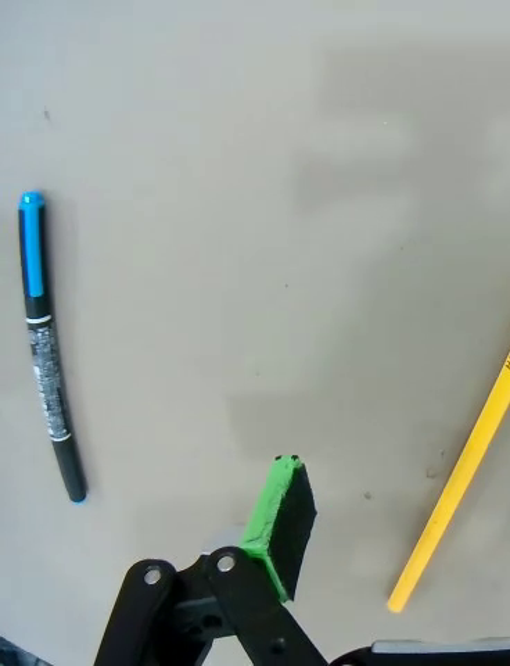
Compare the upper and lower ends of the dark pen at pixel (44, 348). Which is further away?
Lower
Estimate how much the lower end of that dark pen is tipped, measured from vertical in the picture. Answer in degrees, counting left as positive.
-9
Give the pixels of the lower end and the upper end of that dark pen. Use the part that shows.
(80, 501) and (31, 191)
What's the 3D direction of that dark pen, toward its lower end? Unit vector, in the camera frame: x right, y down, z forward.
[-0.02, 0.92, 0.40]
